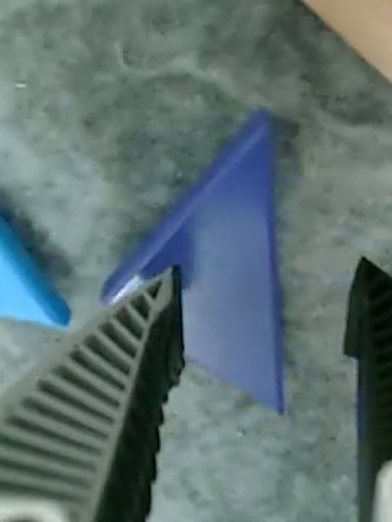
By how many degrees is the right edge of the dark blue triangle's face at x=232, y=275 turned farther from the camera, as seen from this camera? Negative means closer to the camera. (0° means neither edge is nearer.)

-2

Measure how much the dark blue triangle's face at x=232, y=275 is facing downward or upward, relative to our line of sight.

Downward by 36°.

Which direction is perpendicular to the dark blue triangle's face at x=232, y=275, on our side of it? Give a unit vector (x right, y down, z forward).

[-0.07, 0.58, -0.81]

